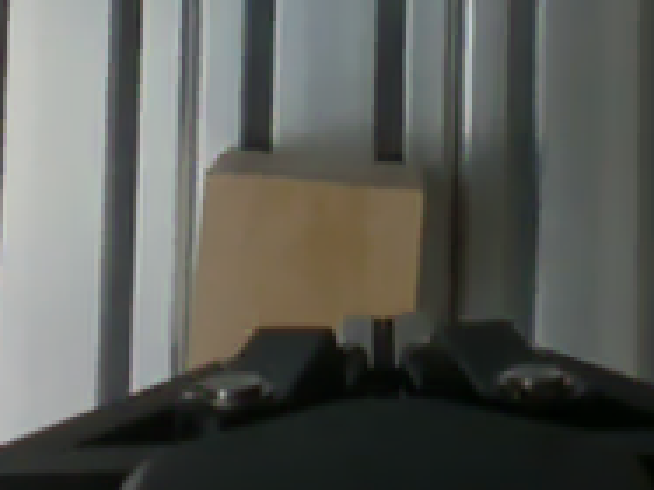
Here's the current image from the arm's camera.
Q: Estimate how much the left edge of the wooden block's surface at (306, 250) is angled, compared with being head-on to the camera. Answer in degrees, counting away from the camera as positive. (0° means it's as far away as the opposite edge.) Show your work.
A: Normal (right, down, forward): (-0.04, 0.13, -0.99)
Result: 3
